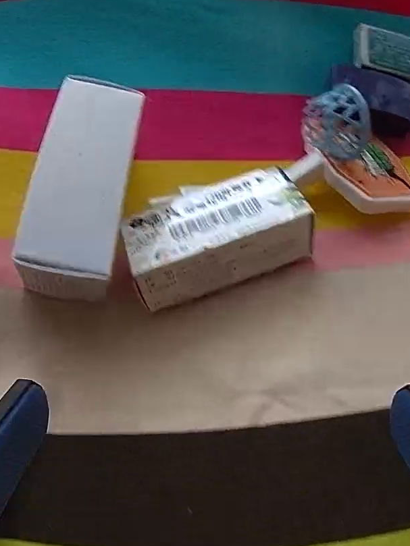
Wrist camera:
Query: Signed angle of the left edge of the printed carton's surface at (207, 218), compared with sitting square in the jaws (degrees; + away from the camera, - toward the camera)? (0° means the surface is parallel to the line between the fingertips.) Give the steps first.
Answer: Normal (right, down, forward): x=-0.16, y=-0.57, z=-0.81
Line between the fingertips: x=1.00, y=0.01, z=-0.02
Result: 9
